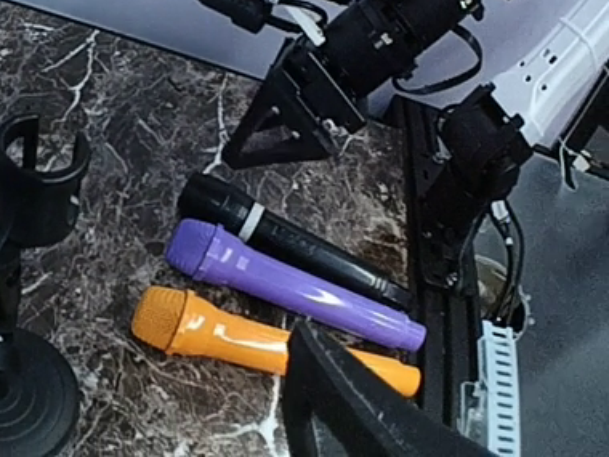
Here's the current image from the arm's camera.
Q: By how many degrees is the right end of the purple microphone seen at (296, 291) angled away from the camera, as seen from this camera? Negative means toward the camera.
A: 17
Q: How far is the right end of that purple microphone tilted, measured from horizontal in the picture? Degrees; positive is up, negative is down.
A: -23
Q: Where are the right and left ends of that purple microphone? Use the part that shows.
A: (422, 341) and (172, 237)
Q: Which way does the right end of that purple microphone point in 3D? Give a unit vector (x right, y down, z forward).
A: x=0.89, y=0.39, z=0.24
